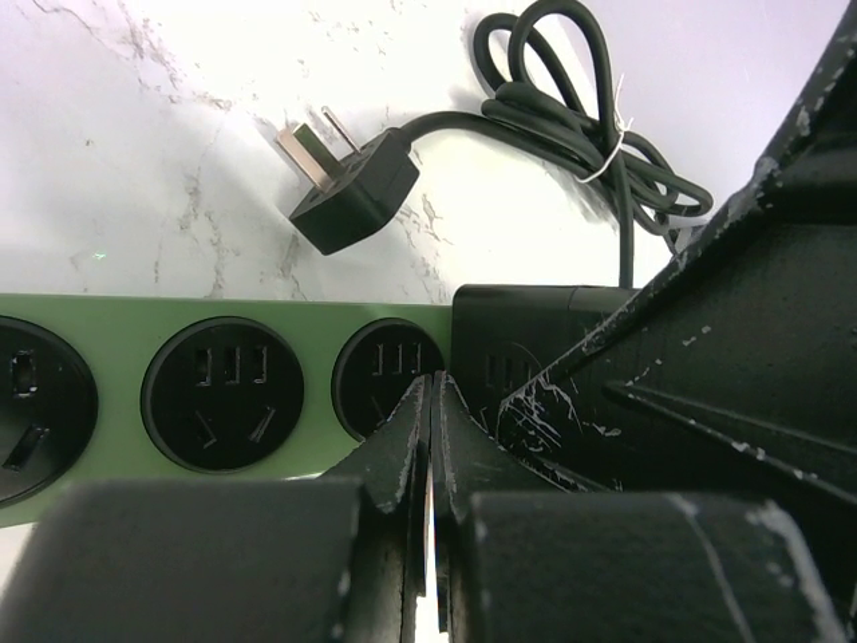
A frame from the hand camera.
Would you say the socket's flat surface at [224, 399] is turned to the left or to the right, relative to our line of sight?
right

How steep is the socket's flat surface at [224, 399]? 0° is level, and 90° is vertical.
5 degrees

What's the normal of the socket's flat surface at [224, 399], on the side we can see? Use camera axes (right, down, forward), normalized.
x=0.58, y=-0.02, z=-0.81

